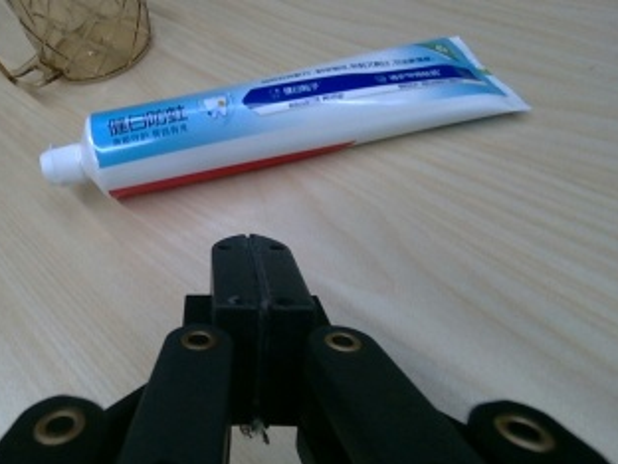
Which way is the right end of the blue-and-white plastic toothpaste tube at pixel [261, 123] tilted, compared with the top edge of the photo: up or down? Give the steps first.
Ends: right [526, 61]; left [43, 174]
Result: Up.

